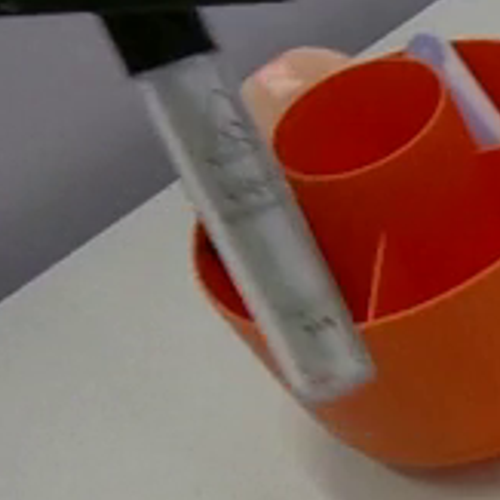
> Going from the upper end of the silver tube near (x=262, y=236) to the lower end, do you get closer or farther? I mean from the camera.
farther
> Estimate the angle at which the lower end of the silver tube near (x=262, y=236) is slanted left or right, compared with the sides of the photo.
27 deg right
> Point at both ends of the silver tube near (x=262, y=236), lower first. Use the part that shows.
(x=344, y=395) and (x=171, y=61)
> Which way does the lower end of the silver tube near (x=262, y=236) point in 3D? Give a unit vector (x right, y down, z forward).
[0.41, 0.87, 0.26]
